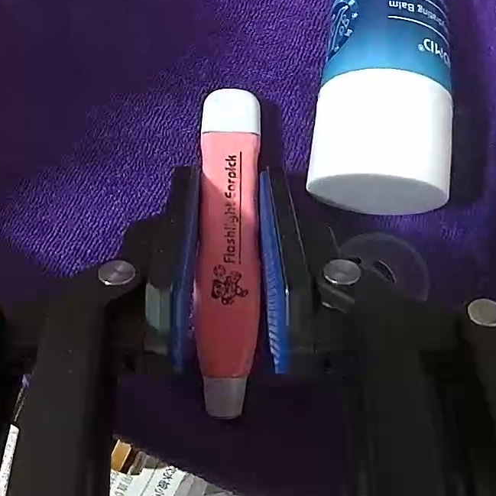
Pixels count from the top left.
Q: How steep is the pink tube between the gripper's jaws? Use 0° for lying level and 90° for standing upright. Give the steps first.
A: Ends: lower [226, 418]; upper [230, 89]
Axis, upper to lower (right, down, forward): x=0.00, y=0.99, z=-0.14
Up: x=-0.03, y=-0.15, z=-0.99
Result: 1 degree
